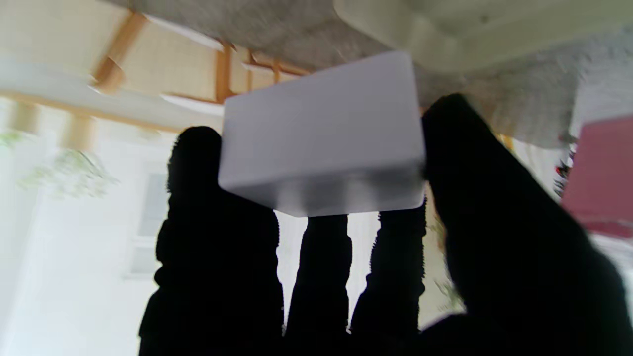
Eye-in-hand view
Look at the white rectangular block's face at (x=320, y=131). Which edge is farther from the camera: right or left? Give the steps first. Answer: Normal (right, down, forward): x=-0.30, y=-0.18, z=-0.94
Result: left
